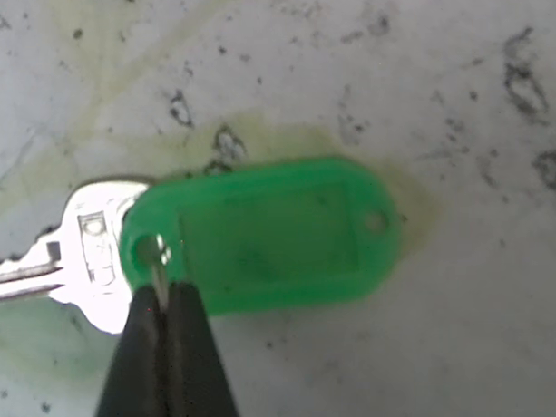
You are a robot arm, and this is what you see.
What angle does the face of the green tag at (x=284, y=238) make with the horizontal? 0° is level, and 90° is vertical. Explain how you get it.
Normal (right, down, forward): [-0.01, 0.33, -0.94]
Up: [-0.02, 0.33, -0.94]
Result: 1 degree
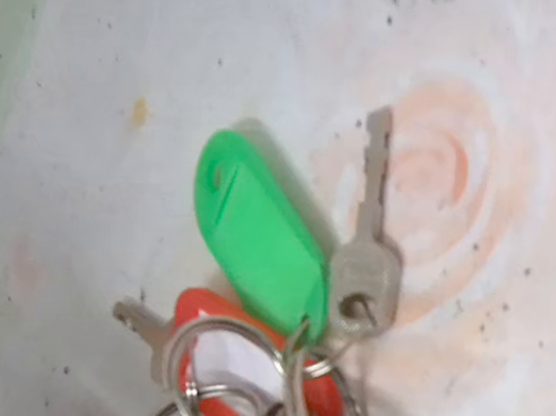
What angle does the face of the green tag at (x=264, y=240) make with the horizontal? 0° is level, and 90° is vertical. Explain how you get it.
Normal (right, down, forward): [-0.79, -0.21, -0.57]
Up: [-0.77, -0.24, -0.59]
Result: 2 degrees
